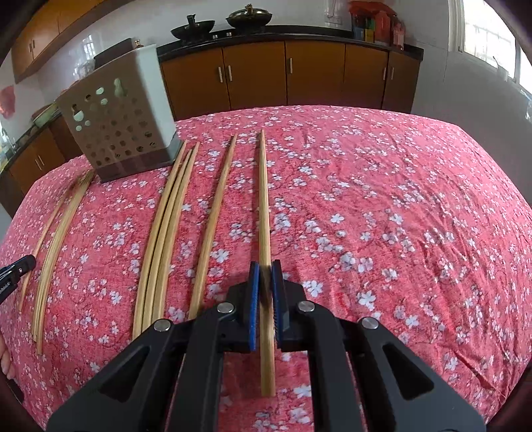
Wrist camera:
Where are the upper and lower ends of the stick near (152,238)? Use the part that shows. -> (186,141) and (136,339)
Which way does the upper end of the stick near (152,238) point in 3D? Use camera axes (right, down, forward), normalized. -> (-0.09, -0.76, 0.64)
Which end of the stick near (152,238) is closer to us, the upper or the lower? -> The lower end.
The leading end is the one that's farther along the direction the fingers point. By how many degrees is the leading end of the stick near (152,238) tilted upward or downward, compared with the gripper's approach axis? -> Upward by 35°.
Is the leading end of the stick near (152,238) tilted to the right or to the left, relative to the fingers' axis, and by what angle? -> To the left by 6°.
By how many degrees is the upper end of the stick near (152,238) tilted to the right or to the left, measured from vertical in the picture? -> To the right by 14°.
